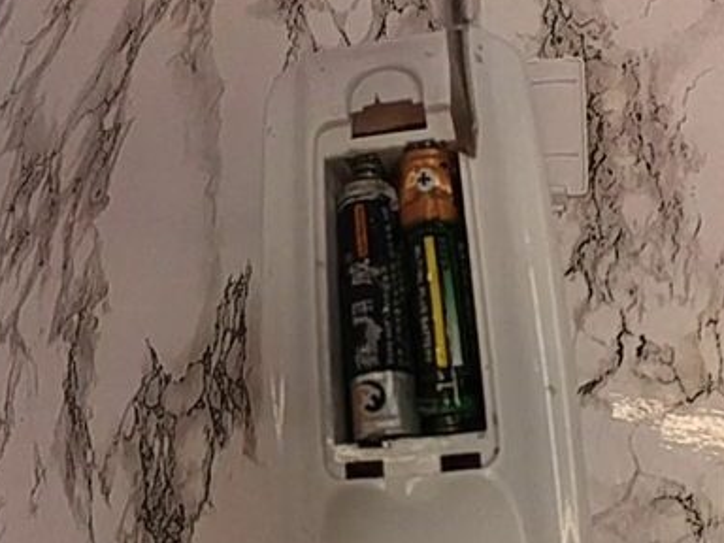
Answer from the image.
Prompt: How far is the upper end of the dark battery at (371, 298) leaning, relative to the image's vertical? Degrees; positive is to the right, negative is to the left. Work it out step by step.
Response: Ends: upper (362, 155); lower (382, 441)
Result: -4

